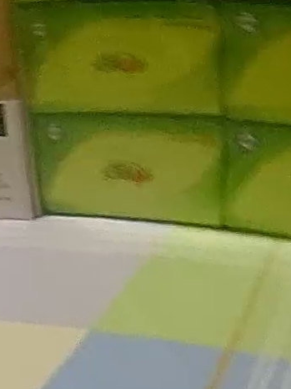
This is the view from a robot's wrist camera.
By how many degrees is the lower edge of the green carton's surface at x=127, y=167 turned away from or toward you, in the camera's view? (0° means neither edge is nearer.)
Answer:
16° away from me
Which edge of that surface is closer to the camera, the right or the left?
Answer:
the right edge
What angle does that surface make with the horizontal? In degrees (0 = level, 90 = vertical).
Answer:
90°
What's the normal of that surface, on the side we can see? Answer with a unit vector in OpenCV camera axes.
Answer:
(-0.29, 0.31, -0.91)
